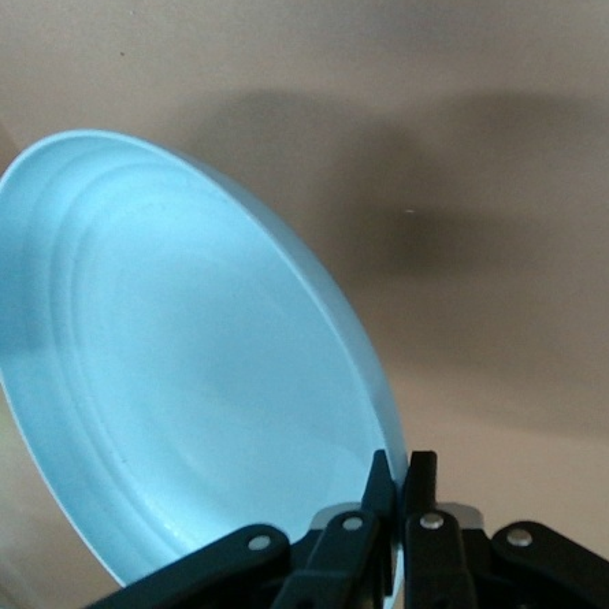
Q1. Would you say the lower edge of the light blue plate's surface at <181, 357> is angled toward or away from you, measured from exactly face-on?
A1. Away from me

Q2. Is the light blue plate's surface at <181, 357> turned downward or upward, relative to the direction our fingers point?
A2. Downward

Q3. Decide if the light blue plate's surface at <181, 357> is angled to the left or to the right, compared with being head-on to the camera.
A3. To the left

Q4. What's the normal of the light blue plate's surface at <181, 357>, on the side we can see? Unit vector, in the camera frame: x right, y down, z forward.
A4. x=-0.42, y=0.47, z=-0.78

